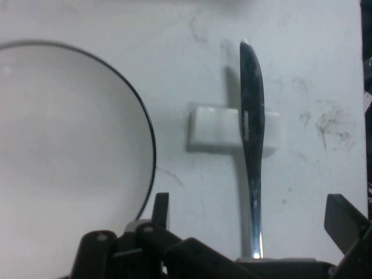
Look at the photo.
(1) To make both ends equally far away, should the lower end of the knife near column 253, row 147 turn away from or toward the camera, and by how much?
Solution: Turn it 1° toward the camera
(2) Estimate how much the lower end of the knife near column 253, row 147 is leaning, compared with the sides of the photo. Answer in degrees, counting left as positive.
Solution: -2
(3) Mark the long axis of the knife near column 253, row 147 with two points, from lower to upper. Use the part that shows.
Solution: column 257, row 258 and column 250, row 39
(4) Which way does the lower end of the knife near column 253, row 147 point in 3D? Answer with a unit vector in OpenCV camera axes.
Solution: [0.03, 1.00, -0.01]
